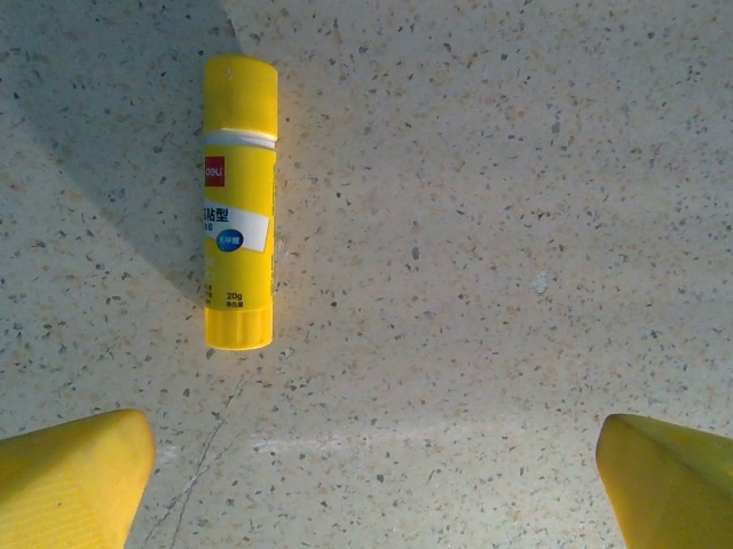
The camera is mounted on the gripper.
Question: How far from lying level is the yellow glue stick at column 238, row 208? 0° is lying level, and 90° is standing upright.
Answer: 0°

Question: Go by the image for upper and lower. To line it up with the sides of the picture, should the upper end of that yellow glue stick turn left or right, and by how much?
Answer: turn it right by 2°

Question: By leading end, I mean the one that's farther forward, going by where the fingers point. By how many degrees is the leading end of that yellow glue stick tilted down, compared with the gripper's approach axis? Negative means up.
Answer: -71

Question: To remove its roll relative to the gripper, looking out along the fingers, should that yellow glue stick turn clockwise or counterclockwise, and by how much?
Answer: 0°

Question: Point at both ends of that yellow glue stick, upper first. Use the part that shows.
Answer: column 233, row 54 and column 244, row 349

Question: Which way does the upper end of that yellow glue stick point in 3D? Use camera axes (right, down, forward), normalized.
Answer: (0.00, -0.99, -0.15)

